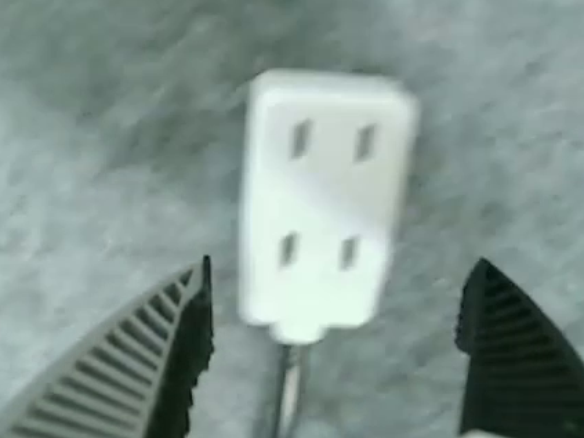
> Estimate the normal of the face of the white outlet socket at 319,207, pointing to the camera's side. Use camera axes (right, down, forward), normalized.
x=0.04, y=0.44, z=-0.90
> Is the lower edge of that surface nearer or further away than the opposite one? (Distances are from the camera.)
Further away
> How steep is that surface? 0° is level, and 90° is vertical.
2°
